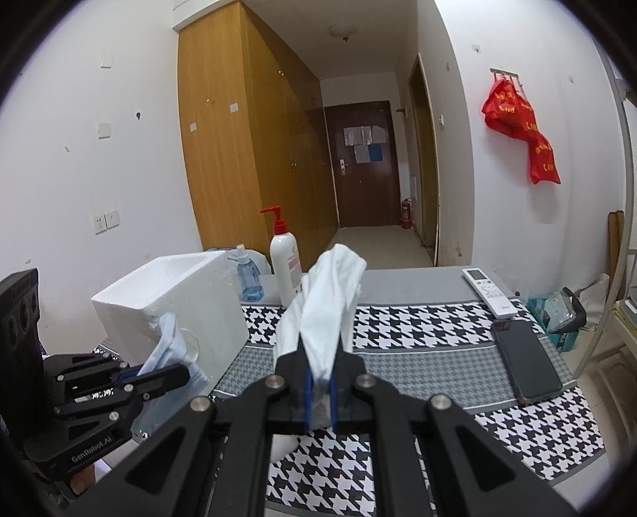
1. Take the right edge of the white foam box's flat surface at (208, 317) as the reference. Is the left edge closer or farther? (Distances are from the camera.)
closer
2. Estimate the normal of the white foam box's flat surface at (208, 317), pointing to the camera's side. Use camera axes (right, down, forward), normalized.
(0.96, -0.04, -0.27)
